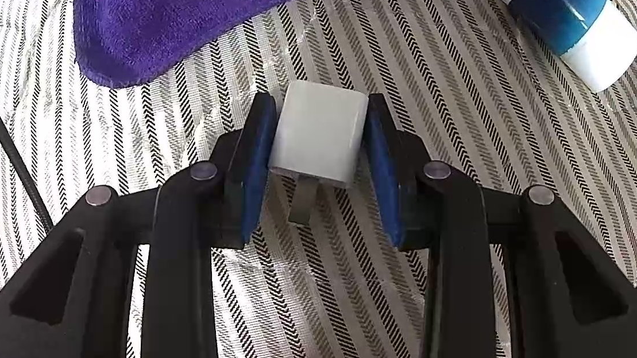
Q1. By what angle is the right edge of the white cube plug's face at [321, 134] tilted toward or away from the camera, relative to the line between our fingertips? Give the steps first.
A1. Normal (right, down, forward): x=0.07, y=0.07, z=-0.99
Line between the fingertips: x=1.00, y=0.00, z=0.02
Result: 3° away

